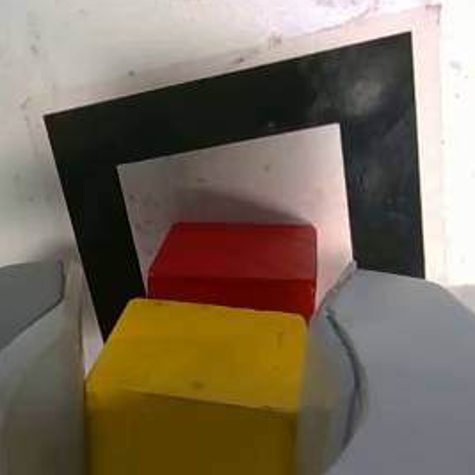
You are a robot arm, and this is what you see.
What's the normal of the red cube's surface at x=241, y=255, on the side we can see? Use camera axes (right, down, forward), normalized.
(0.03, -0.93, -0.36)
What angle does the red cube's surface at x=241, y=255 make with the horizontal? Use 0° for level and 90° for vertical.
89°
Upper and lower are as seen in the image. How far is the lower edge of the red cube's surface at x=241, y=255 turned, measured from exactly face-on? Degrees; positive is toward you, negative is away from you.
67
